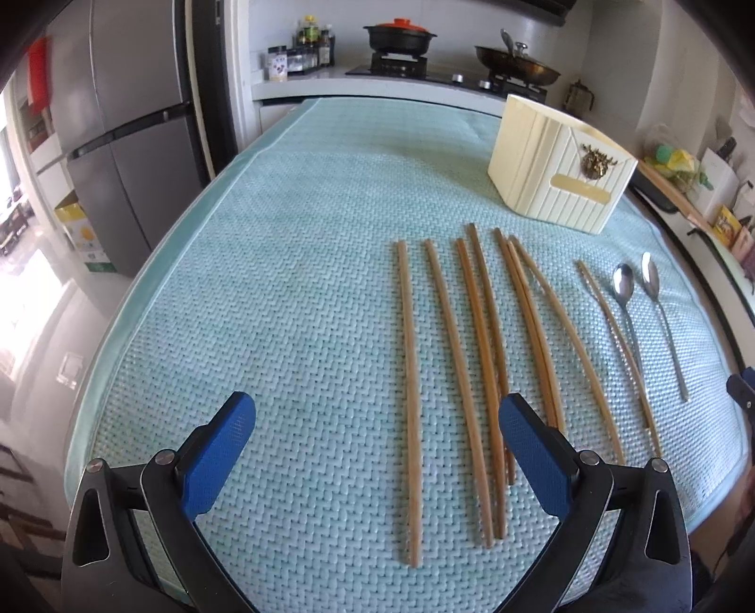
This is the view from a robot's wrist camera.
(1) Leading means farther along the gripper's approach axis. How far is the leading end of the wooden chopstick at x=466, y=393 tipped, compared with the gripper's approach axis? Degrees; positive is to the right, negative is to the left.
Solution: -3
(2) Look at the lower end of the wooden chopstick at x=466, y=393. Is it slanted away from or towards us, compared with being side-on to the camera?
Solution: Towards
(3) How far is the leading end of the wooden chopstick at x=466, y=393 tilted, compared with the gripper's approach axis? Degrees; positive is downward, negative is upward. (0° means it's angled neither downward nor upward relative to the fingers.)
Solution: -37
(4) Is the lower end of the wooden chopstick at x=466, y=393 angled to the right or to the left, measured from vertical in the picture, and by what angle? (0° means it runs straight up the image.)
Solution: 11° right
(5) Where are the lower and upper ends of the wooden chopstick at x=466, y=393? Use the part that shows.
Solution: x=489, y=547 and x=428, y=239
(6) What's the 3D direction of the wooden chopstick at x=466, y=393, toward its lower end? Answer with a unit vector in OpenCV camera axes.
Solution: (0.06, 0.78, -0.63)
